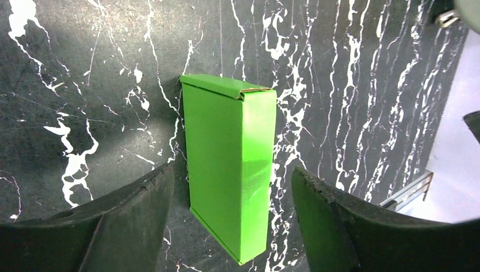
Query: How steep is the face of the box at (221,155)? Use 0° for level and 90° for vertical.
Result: 87°.
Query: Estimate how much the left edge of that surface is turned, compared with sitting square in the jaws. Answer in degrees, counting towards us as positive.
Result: -53
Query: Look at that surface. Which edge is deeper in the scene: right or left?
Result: Left.
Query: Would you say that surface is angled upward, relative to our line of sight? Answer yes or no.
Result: No.
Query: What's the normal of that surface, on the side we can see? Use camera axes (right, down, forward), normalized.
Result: (-0.79, 0.21, -0.57)
